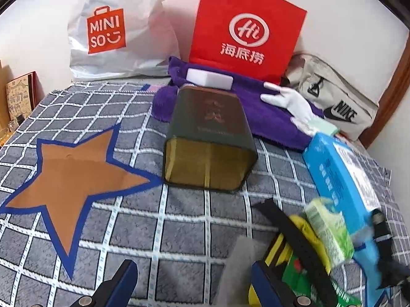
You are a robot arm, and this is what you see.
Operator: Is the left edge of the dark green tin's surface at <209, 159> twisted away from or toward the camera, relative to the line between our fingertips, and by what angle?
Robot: 3 deg away from the camera
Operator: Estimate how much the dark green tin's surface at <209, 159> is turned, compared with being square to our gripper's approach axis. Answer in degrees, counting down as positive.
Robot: 45
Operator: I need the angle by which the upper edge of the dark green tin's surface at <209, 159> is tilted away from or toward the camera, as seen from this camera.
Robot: 44 deg toward the camera
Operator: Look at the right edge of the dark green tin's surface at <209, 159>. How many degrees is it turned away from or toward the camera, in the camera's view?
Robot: 1 deg away from the camera
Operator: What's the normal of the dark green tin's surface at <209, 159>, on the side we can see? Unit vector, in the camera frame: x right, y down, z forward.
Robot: (-0.01, 0.66, -0.75)
